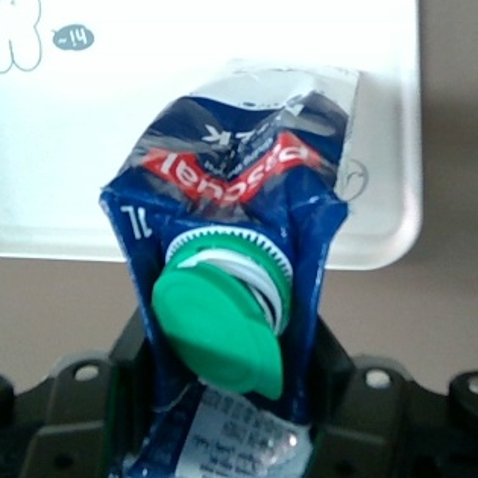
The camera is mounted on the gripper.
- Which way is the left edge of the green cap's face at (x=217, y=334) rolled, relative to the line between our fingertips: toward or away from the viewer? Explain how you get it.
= Normal (right, down, forward): (-0.42, 0.47, -0.78)
Line between the fingertips: (1.00, -0.01, -0.05)
Result: away
